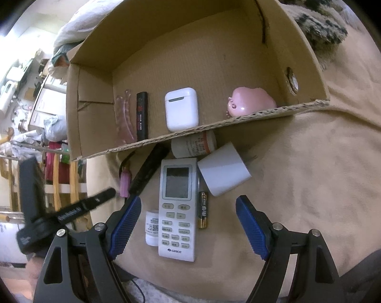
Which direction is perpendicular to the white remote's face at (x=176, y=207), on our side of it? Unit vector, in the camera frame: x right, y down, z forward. [-0.28, -0.28, -0.92]
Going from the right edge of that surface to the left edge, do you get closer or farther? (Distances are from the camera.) farther
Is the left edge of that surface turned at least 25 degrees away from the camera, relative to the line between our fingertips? no
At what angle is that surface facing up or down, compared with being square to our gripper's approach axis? up by 29 degrees
